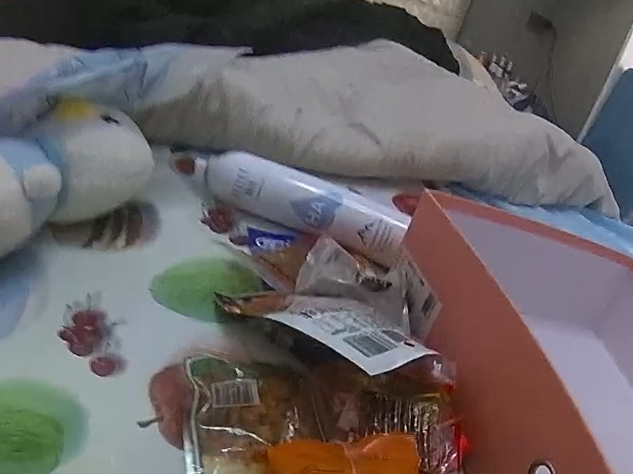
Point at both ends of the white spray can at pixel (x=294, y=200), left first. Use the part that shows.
(x=181, y=164) and (x=404, y=243)
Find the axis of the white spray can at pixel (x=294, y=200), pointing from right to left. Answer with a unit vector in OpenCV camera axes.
[-0.94, -0.35, 0.07]
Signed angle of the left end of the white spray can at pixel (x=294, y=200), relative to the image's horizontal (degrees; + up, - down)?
20
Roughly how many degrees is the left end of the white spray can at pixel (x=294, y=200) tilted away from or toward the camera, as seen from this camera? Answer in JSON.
{"direction": "away", "degrees": 7}
